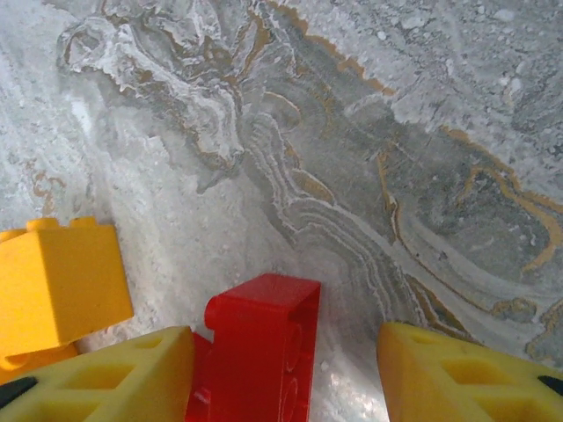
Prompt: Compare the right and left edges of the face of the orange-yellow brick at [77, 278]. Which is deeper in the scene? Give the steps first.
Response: Normal (right, down, forward): x=0.89, y=-0.26, z=-0.38
Result: the right edge

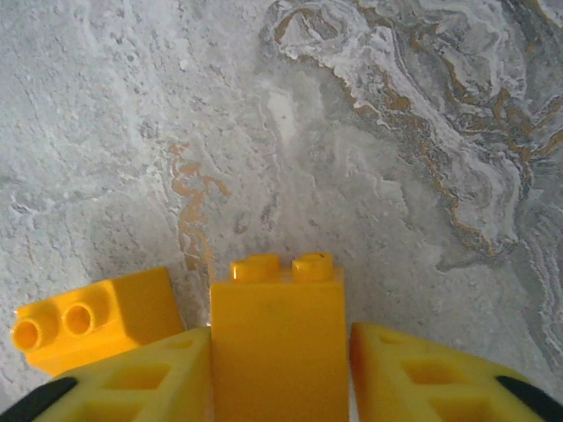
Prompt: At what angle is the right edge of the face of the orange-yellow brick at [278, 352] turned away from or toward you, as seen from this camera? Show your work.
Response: Normal (right, down, forward): x=-0.11, y=0.00, z=-0.99
Result: 7° toward me

